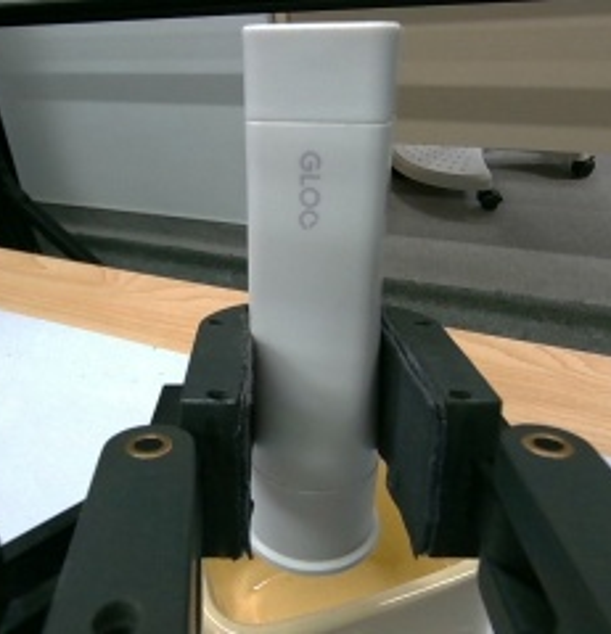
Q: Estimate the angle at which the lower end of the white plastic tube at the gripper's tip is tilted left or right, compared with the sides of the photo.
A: 0°
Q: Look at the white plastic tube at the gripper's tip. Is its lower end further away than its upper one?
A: yes
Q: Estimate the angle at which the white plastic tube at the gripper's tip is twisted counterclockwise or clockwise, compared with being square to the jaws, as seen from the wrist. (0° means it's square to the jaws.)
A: counterclockwise by 2°
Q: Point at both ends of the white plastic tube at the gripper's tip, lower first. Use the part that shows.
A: column 319, row 572 and column 317, row 22
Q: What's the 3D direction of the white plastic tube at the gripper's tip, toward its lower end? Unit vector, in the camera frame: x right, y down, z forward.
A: (0.01, 0.95, 0.33)
